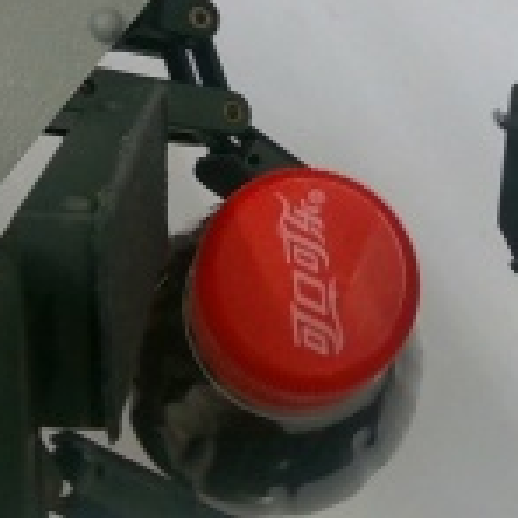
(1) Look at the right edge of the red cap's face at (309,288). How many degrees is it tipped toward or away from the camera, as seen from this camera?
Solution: away from the camera by 8 degrees
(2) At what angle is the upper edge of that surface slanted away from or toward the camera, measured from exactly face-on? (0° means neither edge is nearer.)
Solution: away from the camera by 8 degrees
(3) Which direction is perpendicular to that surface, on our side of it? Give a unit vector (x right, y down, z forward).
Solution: (0.07, -0.17, -0.98)
